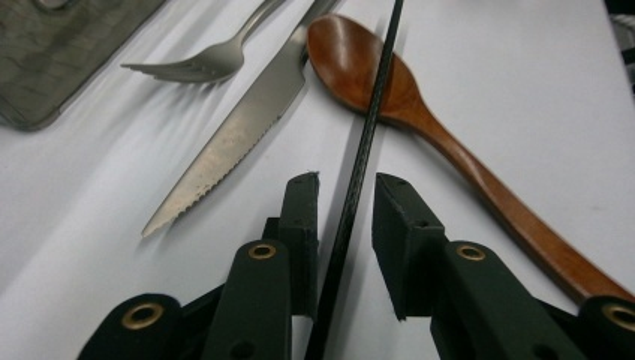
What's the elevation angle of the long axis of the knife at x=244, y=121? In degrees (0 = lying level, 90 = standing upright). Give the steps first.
Ends: lower x=153, y=242; upper x=335, y=0
Axis, upper to lower (right, down, forward): x=-0.40, y=0.77, z=-0.50
Up: x=0.07, y=-0.51, z=-0.86
Result: 1 degree

